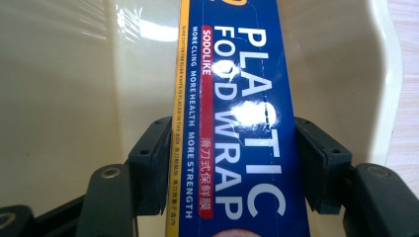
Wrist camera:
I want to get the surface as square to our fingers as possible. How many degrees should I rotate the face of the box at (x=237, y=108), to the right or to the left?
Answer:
Turn it left by 5 degrees.
